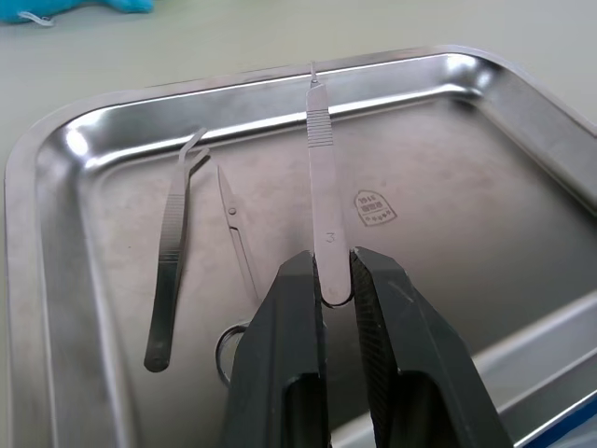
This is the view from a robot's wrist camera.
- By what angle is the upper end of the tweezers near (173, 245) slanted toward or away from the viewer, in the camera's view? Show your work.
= Ends: upper (192, 125); lower (153, 371)
Axis, lower to upper (right, down, forward): (-0.09, -0.77, 0.63)
Result: 40° away from the viewer
